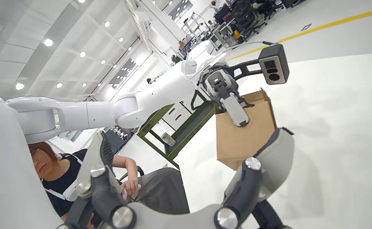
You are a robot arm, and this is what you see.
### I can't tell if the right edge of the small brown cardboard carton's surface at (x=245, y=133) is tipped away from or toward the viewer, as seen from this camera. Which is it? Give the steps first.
Normal (right, down, forward): (-0.54, -0.48, -0.69)
Result: Toward.

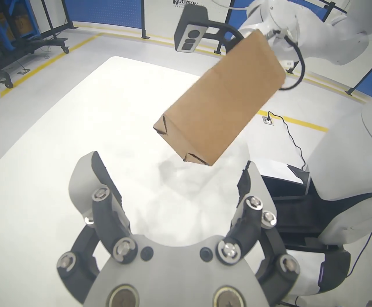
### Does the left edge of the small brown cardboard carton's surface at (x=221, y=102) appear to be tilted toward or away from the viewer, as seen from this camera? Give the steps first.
Normal (right, down, forward): (0.32, 0.09, -0.94)
Result: Toward.

